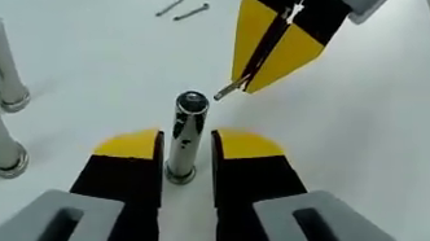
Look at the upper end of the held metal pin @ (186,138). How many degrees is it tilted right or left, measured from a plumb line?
0 degrees
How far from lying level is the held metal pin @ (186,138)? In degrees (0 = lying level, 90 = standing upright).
83 degrees
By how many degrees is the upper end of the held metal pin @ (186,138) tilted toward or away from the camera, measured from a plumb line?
7 degrees away from the camera
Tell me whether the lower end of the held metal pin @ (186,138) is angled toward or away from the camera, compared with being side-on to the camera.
Away from the camera
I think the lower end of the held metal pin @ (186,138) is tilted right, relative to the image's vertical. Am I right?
No
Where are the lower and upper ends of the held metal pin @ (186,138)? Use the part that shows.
(177,184) and (195,91)
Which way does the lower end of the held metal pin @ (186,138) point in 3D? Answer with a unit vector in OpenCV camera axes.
(-0.17, 0.70, 0.69)
